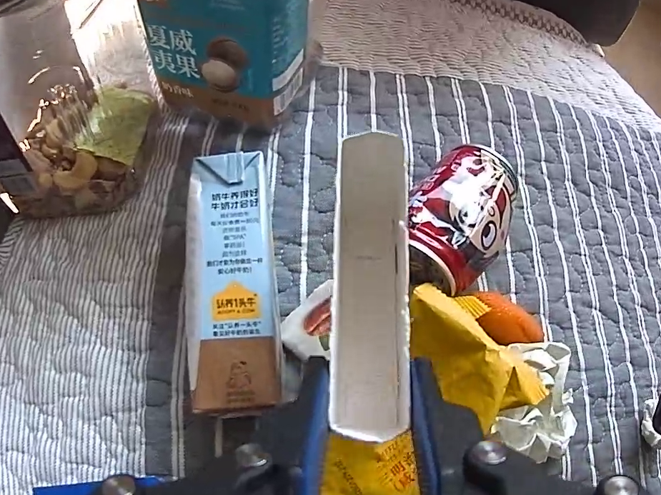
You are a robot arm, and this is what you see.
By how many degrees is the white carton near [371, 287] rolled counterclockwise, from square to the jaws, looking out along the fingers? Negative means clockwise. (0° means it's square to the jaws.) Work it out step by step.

Ends: upper [374, 132]; lower [368, 441]
Axis, lower to upper (right, down, forward): [0.06, -0.90, 0.43]
Fingers: [0.07, -0.23, 0.97]
Result: -2

